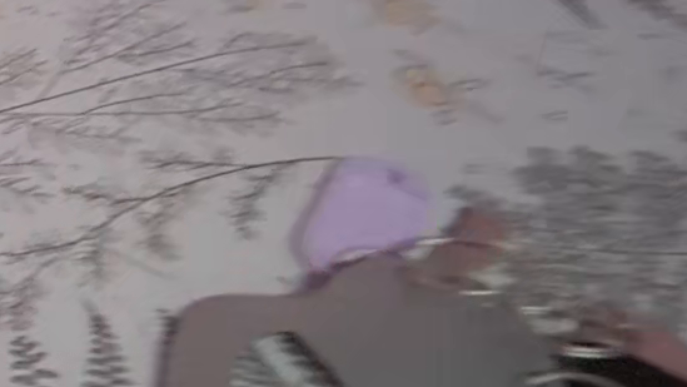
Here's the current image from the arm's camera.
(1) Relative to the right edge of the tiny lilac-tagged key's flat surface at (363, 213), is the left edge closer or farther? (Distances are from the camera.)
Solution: Closer.
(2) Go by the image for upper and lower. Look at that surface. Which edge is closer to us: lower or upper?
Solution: Lower.
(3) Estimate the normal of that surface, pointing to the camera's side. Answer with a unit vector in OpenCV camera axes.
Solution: (0.36, -0.63, -0.68)
